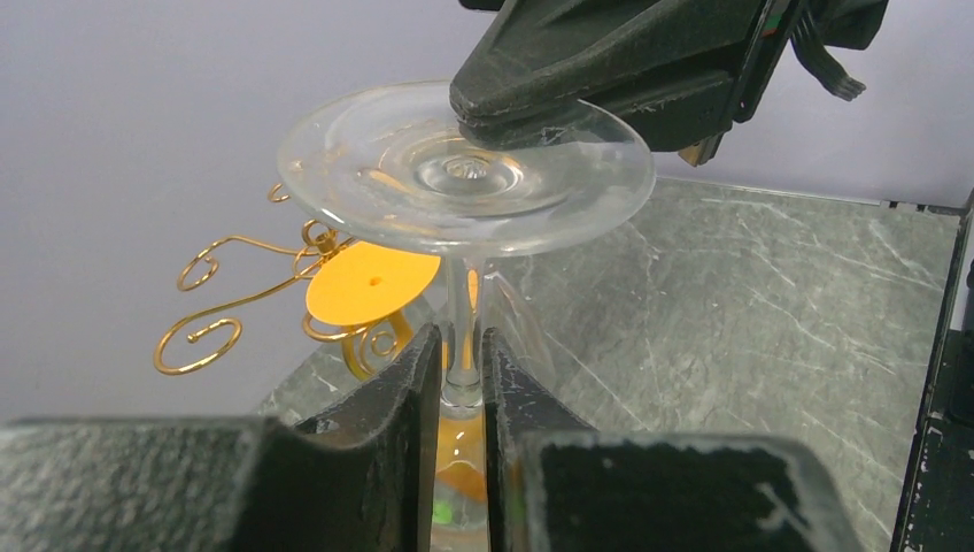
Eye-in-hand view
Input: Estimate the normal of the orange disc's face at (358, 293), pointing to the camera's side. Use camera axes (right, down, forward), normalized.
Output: [-0.22, -0.74, -0.64]
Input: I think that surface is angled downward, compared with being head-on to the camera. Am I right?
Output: no
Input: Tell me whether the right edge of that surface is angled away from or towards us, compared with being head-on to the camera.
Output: towards
